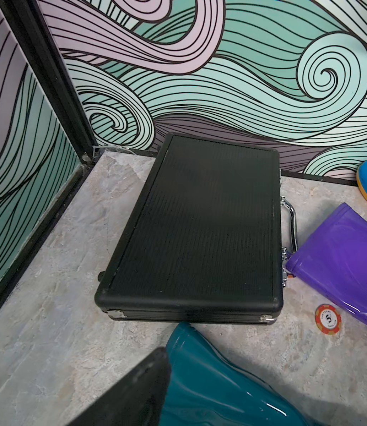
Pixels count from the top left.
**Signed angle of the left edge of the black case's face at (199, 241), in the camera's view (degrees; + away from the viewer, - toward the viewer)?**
4

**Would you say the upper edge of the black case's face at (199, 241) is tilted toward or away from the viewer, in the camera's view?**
Away from the viewer

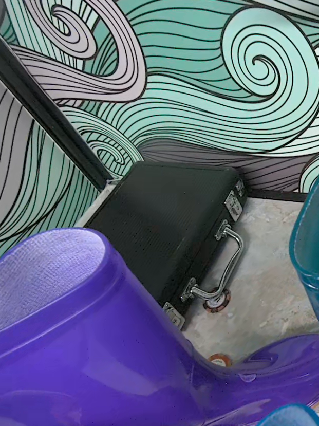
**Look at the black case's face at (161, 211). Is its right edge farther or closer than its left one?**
Closer

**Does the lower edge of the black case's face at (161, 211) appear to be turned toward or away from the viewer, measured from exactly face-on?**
Toward the viewer

